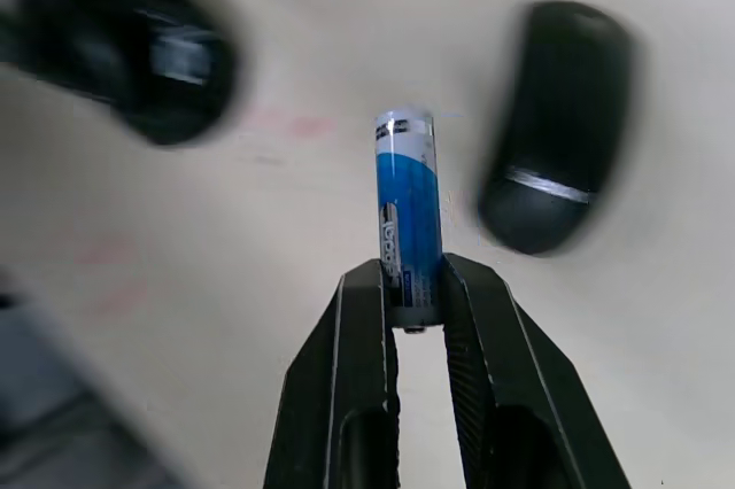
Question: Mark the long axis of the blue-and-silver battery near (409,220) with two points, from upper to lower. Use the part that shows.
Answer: (401,109) and (418,330)

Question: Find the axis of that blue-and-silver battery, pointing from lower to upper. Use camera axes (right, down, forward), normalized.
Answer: x=-0.05, y=-0.98, z=0.21

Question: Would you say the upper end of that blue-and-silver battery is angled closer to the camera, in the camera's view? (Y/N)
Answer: N

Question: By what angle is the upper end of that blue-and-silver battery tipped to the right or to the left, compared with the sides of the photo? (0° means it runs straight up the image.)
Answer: 4 degrees to the left

